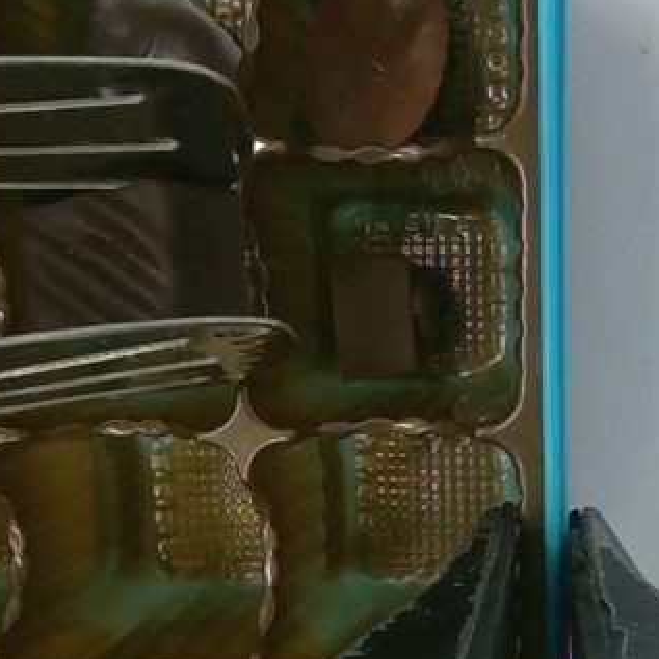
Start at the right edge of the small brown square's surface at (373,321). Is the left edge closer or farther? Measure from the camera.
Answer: farther
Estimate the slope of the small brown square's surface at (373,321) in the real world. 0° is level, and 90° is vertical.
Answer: 4°
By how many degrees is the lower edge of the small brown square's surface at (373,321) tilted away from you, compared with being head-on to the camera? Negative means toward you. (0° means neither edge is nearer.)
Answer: 3
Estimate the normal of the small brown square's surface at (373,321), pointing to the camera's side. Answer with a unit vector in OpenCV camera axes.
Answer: x=-0.25, y=0.06, z=-0.97
